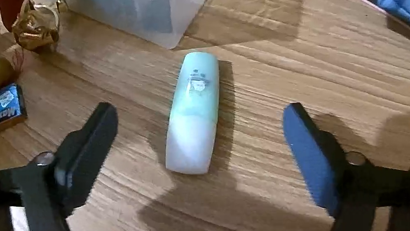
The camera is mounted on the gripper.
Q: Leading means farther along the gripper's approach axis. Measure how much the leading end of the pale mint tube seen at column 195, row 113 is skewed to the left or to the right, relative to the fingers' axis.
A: 4° to the right
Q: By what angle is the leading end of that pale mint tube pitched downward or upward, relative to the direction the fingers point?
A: 37° upward
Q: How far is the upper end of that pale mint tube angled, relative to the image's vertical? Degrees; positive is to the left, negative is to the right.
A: -5
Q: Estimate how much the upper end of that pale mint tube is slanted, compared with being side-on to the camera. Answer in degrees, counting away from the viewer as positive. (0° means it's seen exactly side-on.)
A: 24
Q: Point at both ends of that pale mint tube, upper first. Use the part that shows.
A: column 200, row 51 and column 190, row 174
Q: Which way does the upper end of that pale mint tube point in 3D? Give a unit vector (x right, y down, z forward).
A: x=0.05, y=-0.92, z=0.38
